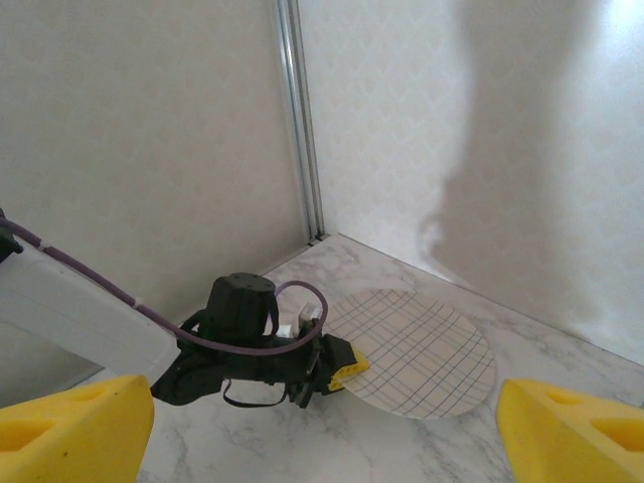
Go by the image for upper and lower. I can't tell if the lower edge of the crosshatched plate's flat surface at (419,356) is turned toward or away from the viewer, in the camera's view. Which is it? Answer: toward
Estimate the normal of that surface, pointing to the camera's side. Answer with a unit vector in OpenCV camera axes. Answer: (-0.11, -0.85, -0.52)
